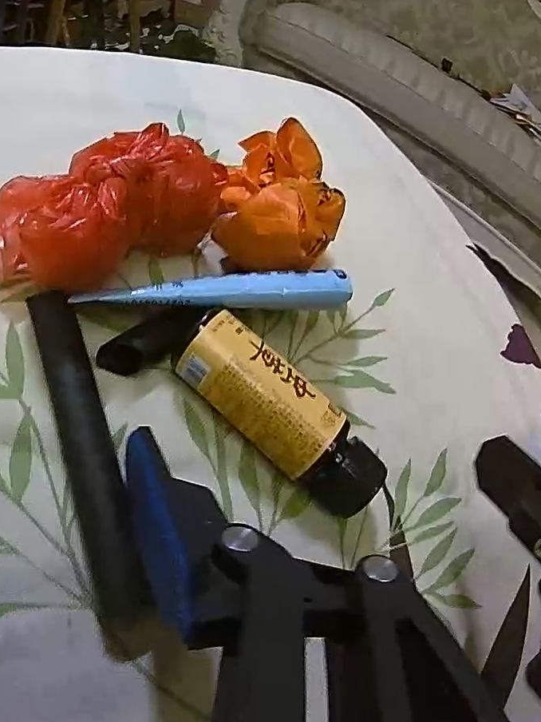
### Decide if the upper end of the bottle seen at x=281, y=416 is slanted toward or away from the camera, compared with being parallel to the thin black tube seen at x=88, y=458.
toward the camera

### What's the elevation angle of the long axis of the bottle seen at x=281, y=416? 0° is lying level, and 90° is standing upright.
5 degrees

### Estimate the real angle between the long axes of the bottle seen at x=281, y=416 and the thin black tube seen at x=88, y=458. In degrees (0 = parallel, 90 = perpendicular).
31 degrees

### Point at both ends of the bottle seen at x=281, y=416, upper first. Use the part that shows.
x=191, y=329 and x=366, y=505

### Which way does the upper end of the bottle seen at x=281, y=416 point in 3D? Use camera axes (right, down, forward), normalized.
(-0.74, -0.67, -0.01)

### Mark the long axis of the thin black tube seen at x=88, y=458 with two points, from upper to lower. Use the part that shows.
x=48, y=291 and x=127, y=623

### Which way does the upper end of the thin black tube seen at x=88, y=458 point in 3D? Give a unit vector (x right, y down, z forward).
(-0.41, -0.83, 0.37)

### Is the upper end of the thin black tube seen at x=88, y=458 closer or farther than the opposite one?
farther

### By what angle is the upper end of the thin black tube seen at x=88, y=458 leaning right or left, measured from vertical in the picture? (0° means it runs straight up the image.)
left by 13 degrees

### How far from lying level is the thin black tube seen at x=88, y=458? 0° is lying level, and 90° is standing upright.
2 degrees

